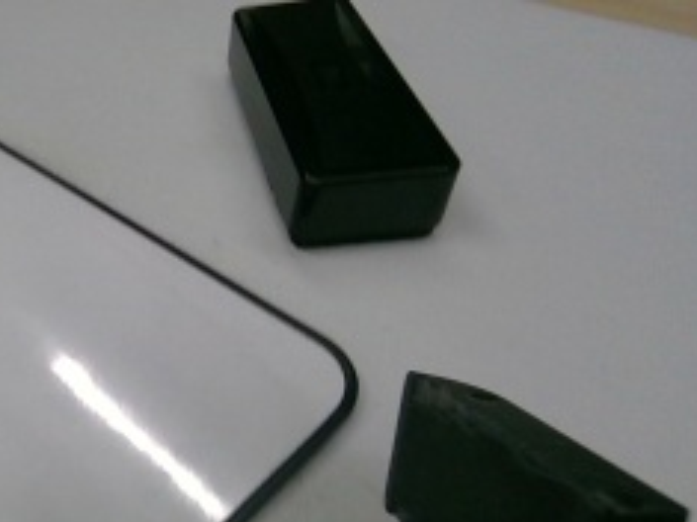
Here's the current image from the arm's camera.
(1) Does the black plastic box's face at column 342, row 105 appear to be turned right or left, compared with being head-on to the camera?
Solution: right
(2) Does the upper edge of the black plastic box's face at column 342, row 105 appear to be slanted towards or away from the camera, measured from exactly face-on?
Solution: away from the camera
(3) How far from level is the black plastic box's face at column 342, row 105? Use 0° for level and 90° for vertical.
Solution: 3 degrees
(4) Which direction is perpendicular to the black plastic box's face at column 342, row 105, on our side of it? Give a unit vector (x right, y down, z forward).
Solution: (0.18, -0.70, -0.69)
